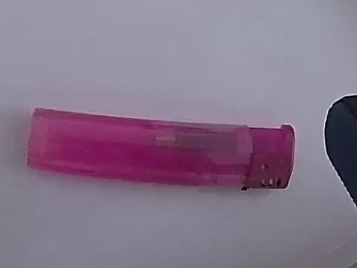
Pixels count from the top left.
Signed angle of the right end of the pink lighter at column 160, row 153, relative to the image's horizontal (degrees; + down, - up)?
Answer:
5
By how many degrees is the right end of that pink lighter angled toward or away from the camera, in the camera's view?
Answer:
2 degrees away from the camera.
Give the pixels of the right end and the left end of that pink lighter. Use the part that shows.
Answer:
column 293, row 160 and column 29, row 136
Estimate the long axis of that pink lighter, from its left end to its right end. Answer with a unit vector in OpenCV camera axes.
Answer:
x=0.99, y=0.09, z=0.07
